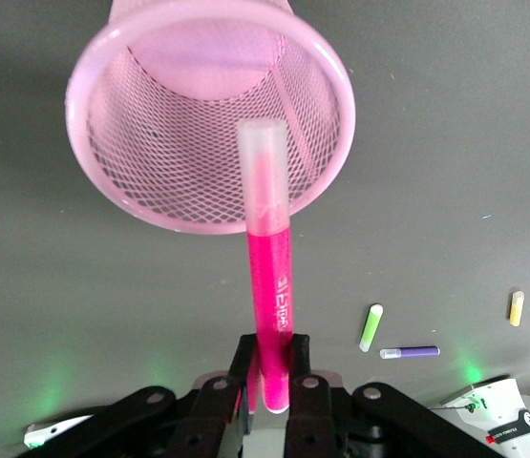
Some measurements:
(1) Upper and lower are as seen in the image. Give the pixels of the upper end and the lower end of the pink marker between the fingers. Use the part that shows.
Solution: <263, 118> and <278, 412>
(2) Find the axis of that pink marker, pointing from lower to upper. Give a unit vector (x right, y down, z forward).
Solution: (-0.05, -0.89, -0.45)
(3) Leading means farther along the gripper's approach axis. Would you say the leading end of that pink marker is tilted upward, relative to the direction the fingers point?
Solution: no
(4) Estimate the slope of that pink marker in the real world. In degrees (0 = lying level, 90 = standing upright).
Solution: 23°
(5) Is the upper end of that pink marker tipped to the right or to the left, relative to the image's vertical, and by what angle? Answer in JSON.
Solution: {"direction": "left", "degrees": 3}
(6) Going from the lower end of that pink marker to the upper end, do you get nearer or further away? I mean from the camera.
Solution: nearer
